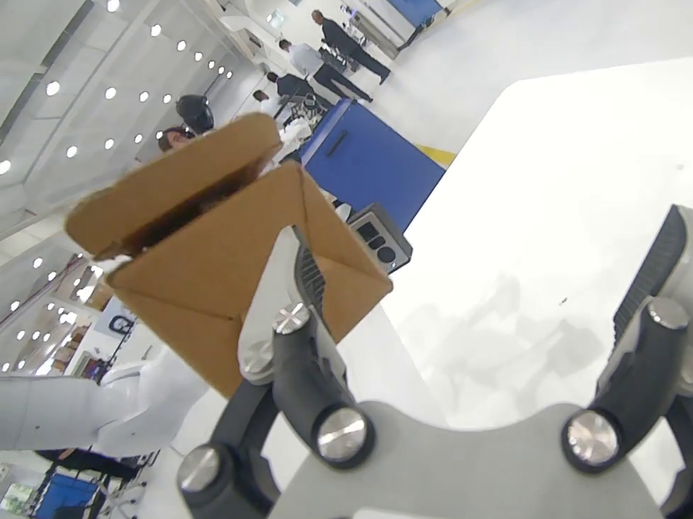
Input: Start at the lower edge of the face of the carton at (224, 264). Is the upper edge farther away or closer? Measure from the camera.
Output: closer
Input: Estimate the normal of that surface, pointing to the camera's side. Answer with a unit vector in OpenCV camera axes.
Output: (0.38, 0.20, -0.90)
